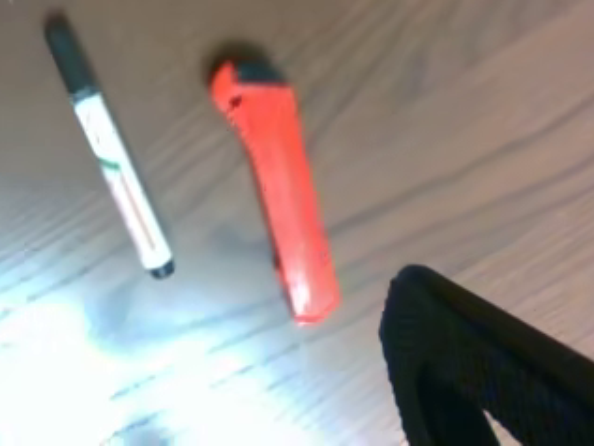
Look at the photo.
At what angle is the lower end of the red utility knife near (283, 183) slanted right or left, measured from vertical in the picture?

16° right

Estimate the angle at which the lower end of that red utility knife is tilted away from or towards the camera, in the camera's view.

21° away from the camera

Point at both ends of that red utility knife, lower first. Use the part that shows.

(324, 321) and (246, 55)

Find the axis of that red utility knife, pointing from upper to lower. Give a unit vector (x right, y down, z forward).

(0.23, 0.89, 0.41)

